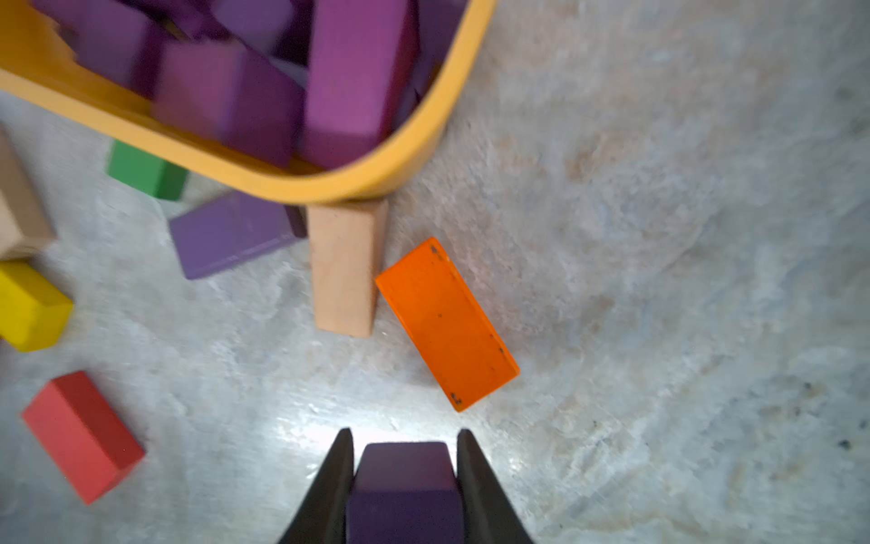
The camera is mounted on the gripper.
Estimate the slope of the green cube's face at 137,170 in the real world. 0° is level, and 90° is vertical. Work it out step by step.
Normal (right, down, forward): x=-0.05, y=0.20, z=-0.98
Up: x=-0.04, y=0.05, z=-1.00
Result: 9 deg
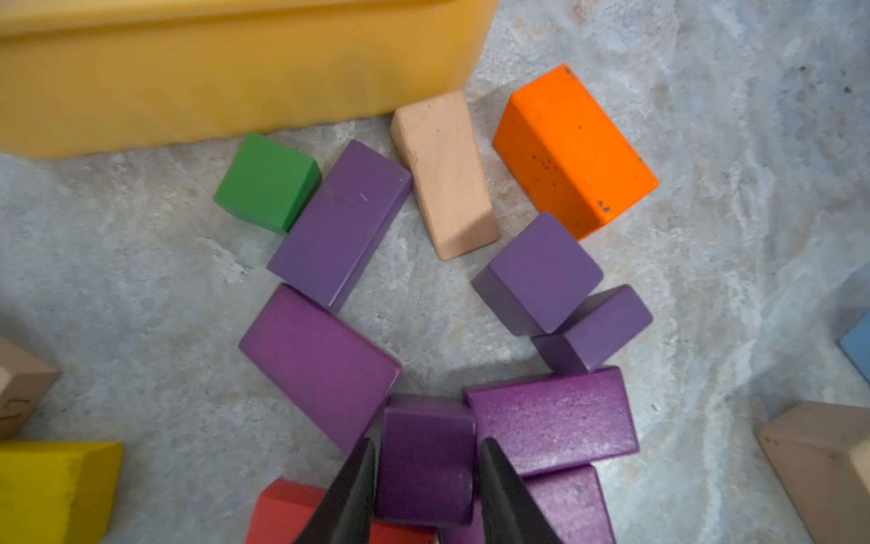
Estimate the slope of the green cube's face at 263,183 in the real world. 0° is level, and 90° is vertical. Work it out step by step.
Normal (right, down, forward): x=0.11, y=-0.15, z=-0.98
Up: x=0.08, y=-0.21, z=-0.97
Result: 4 deg
